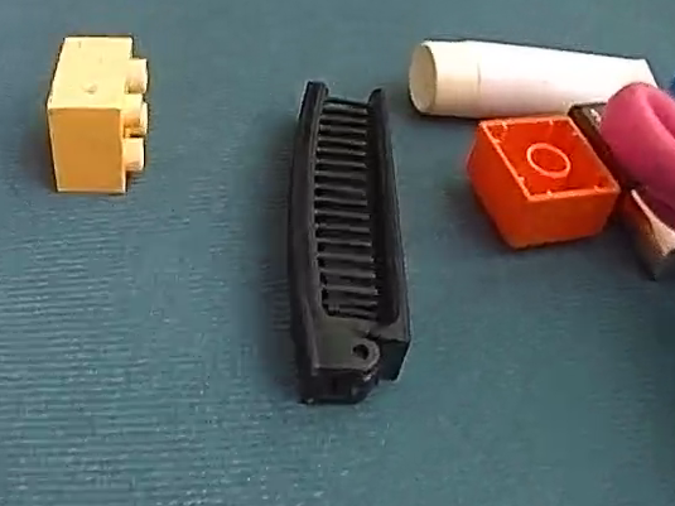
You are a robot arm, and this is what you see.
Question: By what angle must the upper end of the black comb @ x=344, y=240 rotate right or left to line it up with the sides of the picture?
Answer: turn it 3° right

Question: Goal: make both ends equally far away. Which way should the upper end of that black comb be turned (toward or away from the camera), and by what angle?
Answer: turn it 45° toward the camera

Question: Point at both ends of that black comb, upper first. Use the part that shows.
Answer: x=334, y=80 and x=351, y=401

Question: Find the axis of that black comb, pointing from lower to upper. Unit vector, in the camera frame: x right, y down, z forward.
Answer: x=-0.03, y=-0.75, z=0.66

